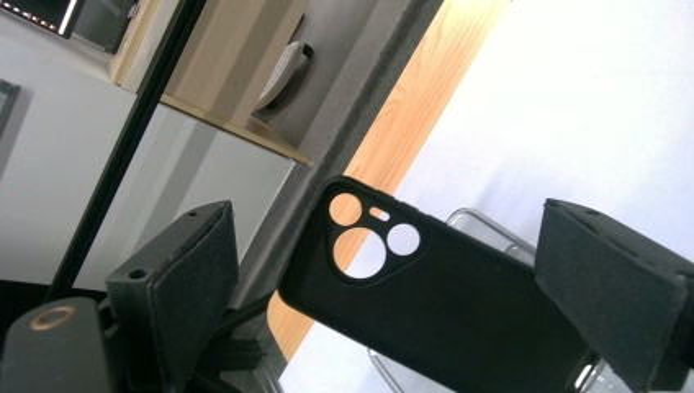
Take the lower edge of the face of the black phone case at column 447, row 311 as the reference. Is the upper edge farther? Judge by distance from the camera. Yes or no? no
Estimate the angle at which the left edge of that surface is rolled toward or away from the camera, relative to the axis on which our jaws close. away from the camera by 8 deg
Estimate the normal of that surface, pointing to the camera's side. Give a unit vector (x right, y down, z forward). [-0.13, 0.11, -0.99]
